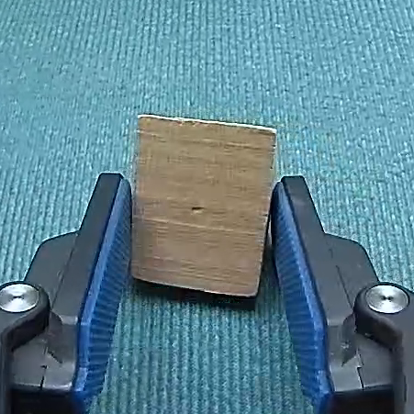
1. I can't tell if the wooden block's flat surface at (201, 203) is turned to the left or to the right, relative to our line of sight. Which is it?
Left.
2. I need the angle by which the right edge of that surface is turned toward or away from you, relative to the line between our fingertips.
13 degrees toward.
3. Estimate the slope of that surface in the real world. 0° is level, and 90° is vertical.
43 degrees.
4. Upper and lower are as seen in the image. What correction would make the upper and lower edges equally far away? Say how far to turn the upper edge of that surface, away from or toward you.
Turn it 18 degrees away from me.
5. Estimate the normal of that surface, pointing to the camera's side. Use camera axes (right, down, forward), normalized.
[-0.20, 0.31, -0.93]
